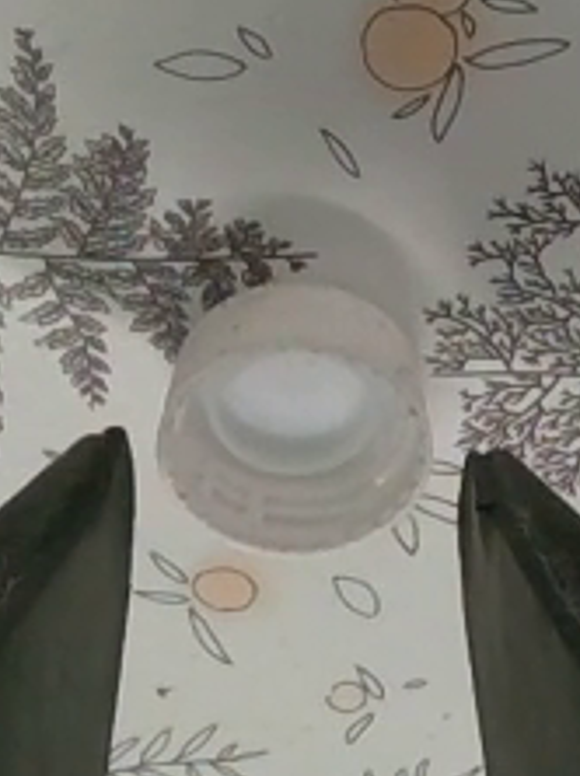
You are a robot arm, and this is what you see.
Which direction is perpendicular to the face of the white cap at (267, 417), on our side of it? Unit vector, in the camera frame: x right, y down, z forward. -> x=-0.02, y=0.63, z=-0.78
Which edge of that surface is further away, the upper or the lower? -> the lower edge
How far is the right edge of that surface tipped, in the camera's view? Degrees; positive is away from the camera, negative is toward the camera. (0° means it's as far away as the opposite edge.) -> -2
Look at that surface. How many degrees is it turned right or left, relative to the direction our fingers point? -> 0 deg
